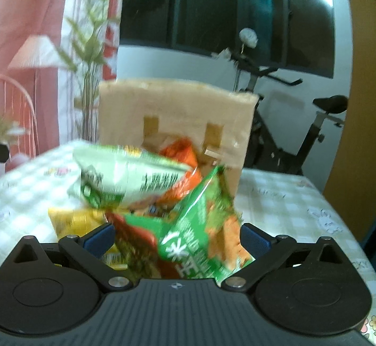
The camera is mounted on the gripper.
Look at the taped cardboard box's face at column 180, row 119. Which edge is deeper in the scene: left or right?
the left edge
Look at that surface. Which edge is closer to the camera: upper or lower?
the upper edge
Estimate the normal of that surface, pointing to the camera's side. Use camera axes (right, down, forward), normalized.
x=-0.20, y=0.40, z=-0.90
